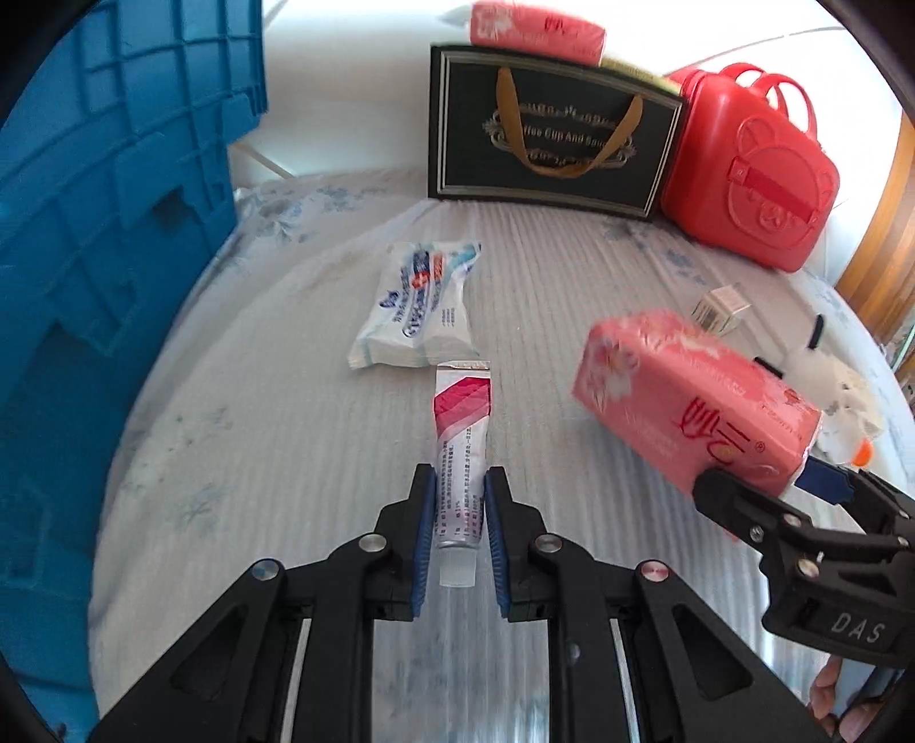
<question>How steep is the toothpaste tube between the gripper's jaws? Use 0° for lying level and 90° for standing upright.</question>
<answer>11°</answer>
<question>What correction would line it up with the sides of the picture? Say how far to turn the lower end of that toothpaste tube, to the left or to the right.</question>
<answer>turn it right by 3°</answer>
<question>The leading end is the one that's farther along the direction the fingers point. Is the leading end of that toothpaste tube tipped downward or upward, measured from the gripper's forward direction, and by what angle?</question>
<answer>up by 50°</answer>
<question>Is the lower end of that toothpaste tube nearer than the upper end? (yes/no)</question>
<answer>yes</answer>
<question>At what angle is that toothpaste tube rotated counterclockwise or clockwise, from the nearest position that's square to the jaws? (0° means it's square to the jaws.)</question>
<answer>CW by 4°</answer>
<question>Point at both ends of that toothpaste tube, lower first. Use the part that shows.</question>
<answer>(454, 588) and (467, 361)</answer>
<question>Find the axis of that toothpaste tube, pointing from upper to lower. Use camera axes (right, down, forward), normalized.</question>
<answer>[-0.06, 0.89, -0.45]</answer>
